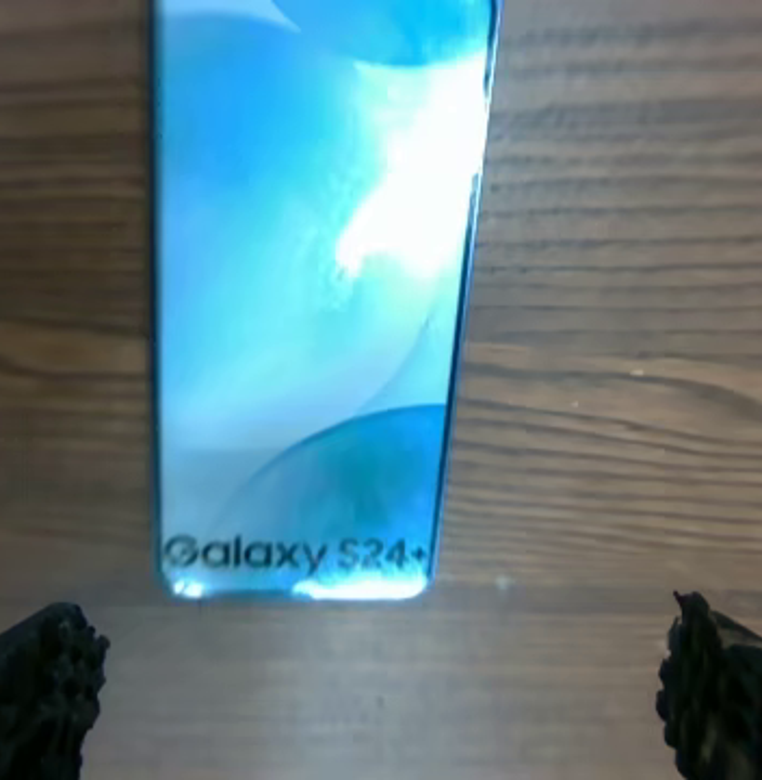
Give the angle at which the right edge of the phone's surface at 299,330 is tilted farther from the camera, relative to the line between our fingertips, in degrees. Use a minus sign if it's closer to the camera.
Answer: 6
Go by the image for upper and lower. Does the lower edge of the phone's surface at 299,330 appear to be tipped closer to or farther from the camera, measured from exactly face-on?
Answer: farther
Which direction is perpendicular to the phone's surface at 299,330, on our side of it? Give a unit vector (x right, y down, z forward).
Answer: (0.10, 0.29, -0.95)
